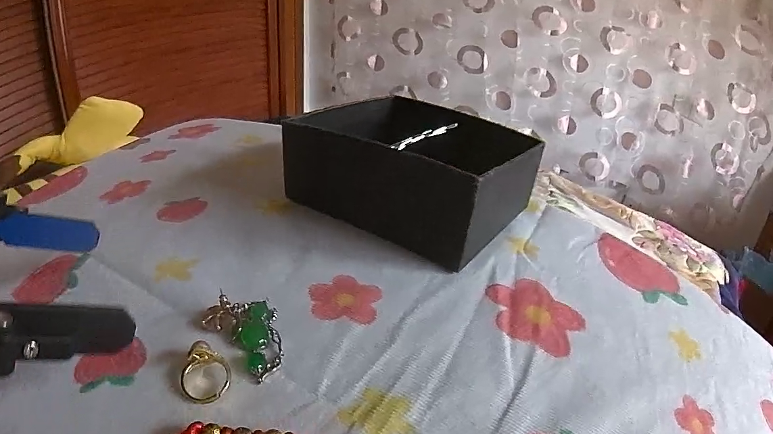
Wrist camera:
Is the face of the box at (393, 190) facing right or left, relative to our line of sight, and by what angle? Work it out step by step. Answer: Normal (right, down, forward): (-0.56, 0.35, -0.75)
Result: 35 deg left
